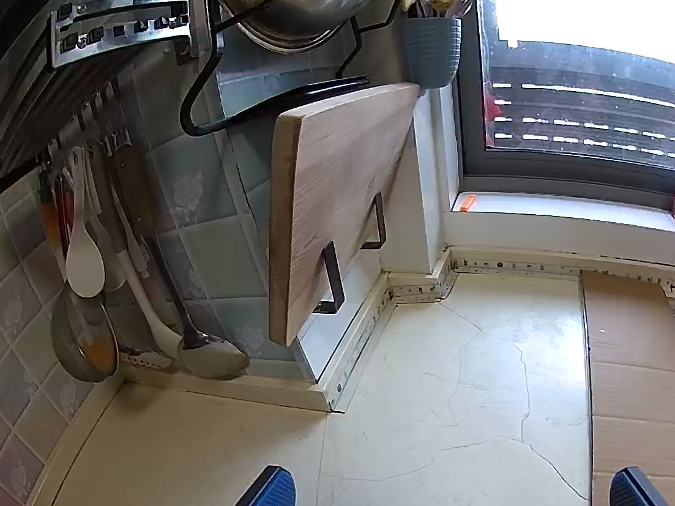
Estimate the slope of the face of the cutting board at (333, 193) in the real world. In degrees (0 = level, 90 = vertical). 69°
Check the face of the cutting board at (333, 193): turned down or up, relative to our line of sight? down
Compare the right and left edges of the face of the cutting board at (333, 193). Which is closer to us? the left edge
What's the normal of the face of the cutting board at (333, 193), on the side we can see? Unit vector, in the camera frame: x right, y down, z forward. [0.91, 0.30, -0.30]
